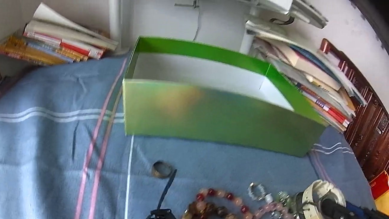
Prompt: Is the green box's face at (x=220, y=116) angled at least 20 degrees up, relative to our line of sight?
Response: no

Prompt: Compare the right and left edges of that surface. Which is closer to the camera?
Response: left

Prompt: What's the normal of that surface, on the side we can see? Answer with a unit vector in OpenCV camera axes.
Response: [0.13, 0.59, -0.79]

